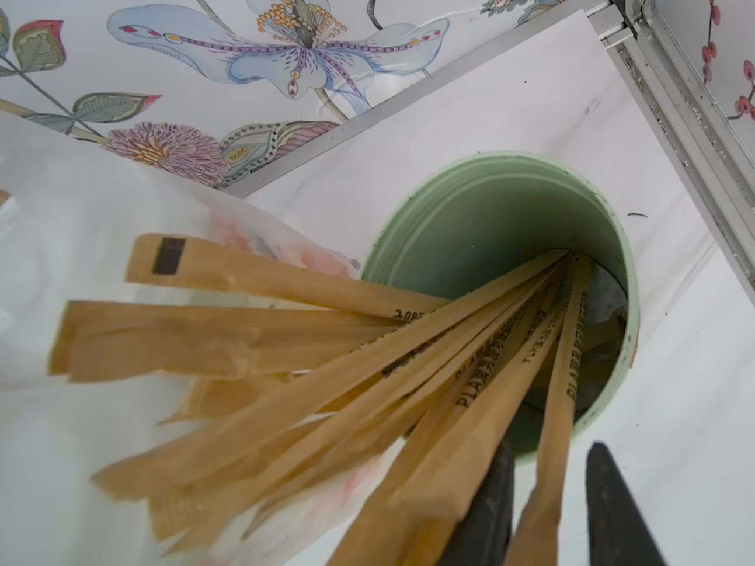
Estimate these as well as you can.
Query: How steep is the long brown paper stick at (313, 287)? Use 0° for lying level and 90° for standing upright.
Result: 60°
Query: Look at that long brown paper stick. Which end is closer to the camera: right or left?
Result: left
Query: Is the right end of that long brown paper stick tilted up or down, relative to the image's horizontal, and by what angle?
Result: down by 11°
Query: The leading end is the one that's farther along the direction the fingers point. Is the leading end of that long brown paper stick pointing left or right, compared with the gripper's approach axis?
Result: right
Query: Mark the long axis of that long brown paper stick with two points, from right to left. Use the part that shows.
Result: (443, 313) and (131, 250)
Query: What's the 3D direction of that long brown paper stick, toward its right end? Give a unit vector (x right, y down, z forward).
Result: [0.89, 0.22, 0.40]
